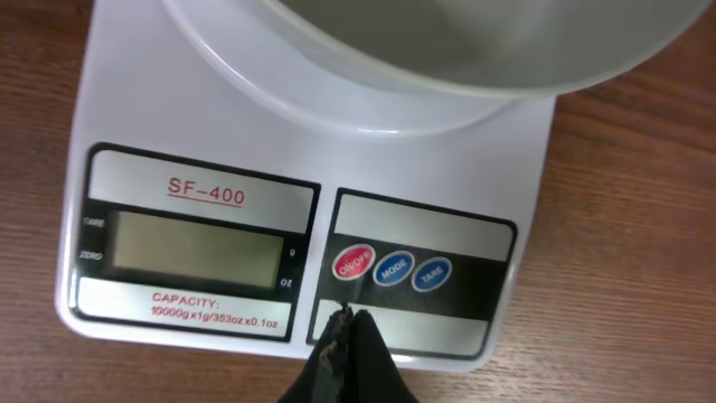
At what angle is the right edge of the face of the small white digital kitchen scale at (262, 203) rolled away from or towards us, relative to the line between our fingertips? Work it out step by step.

Normal (right, down, forward): (0.17, 0.14, -0.98)
Line between the fingertips: (1.00, 0.01, 0.00)
Result: 10 degrees away from us

